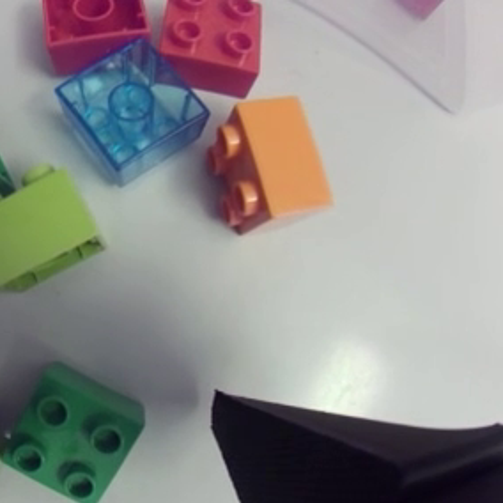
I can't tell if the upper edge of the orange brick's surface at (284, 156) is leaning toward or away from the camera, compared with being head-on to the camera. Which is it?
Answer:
away
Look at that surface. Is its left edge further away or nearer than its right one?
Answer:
nearer
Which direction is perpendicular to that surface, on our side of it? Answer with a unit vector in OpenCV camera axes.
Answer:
(0.29, -0.10, -0.95)
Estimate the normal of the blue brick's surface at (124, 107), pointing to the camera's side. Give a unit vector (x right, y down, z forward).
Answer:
(0.42, -0.05, -0.90)
